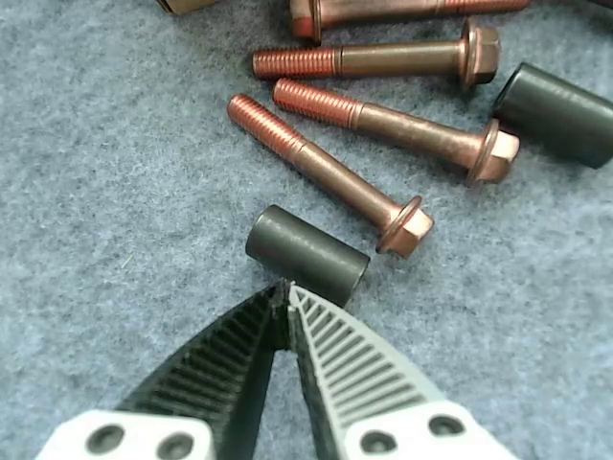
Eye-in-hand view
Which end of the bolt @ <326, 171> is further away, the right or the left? The left end.
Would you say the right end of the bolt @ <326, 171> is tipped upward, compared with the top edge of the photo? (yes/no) No.
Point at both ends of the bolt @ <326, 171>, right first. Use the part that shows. <421, 240> and <229, 101>
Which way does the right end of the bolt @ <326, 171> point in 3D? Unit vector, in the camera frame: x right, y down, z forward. x=0.76, y=0.59, z=-0.26
